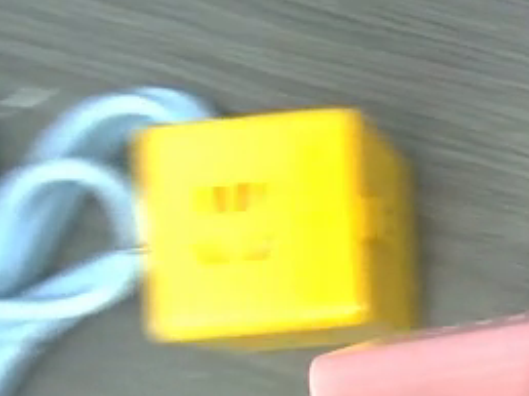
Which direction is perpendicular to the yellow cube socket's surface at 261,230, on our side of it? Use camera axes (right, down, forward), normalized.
[-0.38, -0.22, -0.90]
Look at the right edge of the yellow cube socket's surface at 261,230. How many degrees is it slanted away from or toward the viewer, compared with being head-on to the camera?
toward the viewer by 23 degrees
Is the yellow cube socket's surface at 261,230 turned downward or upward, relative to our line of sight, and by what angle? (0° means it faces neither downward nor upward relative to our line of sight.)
upward by 12 degrees
